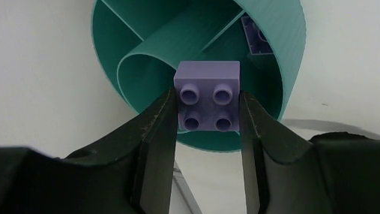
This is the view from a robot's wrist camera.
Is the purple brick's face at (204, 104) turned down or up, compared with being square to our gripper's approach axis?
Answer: up
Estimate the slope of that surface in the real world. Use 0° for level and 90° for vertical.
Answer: 23 deg
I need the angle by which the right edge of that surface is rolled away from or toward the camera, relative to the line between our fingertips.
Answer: toward by 3 deg
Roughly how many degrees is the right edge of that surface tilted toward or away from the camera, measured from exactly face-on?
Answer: toward by 7 deg
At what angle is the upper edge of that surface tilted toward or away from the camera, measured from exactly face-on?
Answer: toward by 32 deg
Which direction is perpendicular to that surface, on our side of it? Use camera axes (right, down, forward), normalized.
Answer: [-0.15, 0.53, -0.83]
